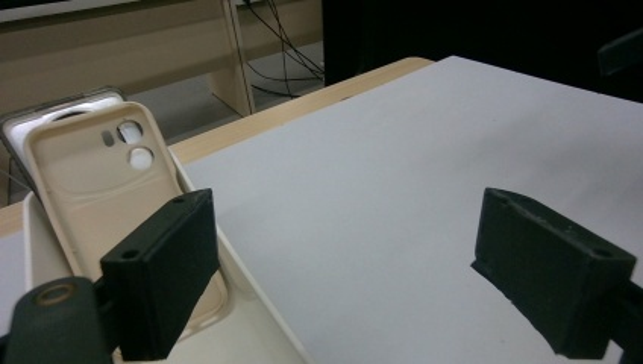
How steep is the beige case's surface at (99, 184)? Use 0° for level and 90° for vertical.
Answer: 59°
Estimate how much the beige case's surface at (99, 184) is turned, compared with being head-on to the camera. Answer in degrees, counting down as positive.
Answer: 0
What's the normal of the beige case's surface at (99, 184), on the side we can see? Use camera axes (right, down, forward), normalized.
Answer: (0.51, -0.01, -0.86)
